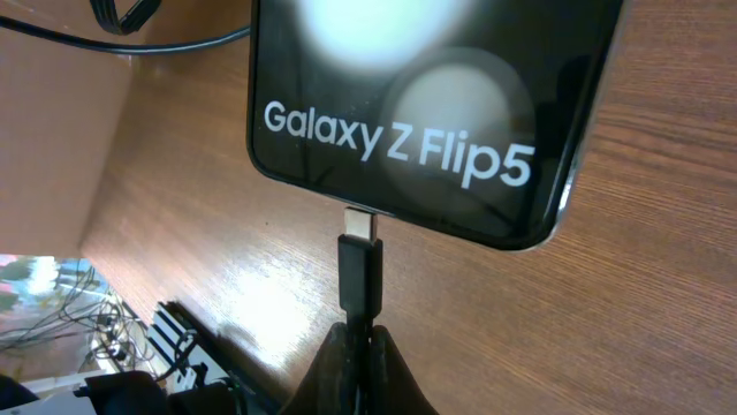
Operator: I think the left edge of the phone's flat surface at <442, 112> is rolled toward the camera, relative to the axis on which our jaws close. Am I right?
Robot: no
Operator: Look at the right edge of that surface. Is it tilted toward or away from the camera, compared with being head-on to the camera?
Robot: toward
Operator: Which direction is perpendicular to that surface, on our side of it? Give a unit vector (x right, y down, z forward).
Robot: [-0.44, 0.14, -0.88]
